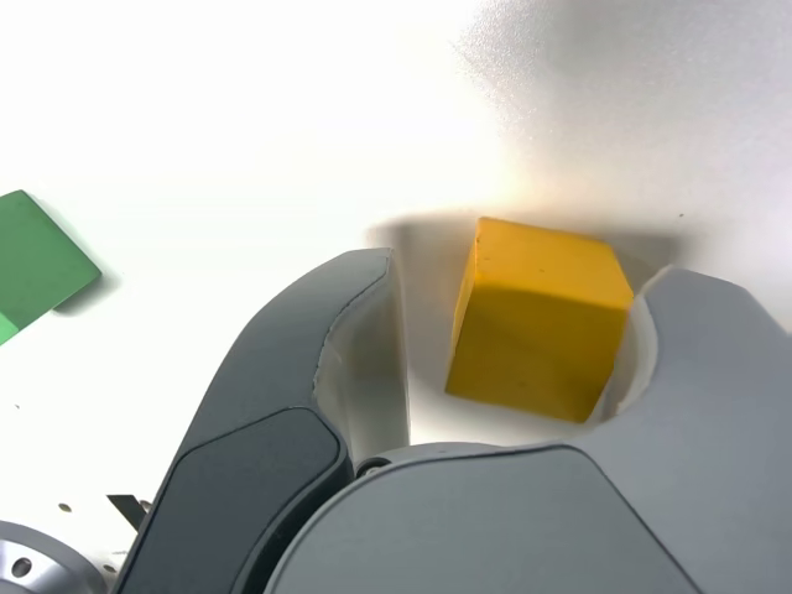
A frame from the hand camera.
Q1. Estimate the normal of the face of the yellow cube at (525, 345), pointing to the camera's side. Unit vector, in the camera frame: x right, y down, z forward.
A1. x=-0.31, y=0.44, z=-0.84

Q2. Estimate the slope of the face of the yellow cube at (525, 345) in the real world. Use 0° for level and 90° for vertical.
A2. 9°

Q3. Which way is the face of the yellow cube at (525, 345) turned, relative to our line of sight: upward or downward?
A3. Downward

